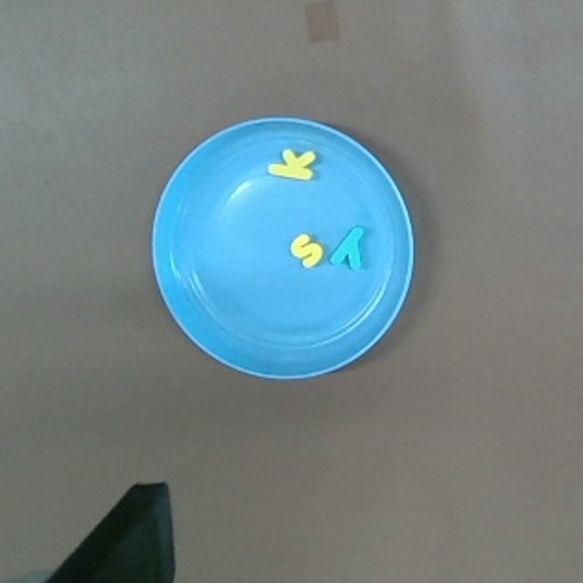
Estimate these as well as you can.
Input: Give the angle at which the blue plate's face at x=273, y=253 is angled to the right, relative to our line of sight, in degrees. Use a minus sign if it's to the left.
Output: -14
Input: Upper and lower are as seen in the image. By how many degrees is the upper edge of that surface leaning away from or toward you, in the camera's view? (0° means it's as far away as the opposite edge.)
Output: 8 deg toward me.
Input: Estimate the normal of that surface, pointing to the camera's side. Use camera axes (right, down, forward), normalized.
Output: x=-0.22, y=0.19, z=-0.96
